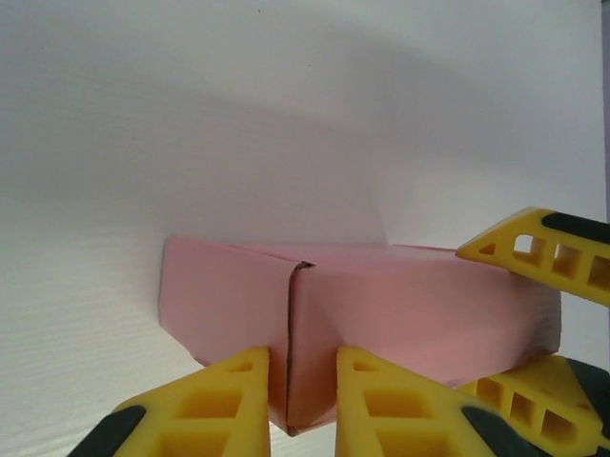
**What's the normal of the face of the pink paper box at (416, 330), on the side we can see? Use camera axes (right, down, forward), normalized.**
(0.61, 0.06, -0.79)

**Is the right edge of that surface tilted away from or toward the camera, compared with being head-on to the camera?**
away

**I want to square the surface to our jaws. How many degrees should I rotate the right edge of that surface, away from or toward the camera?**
turn it toward the camera by 38°

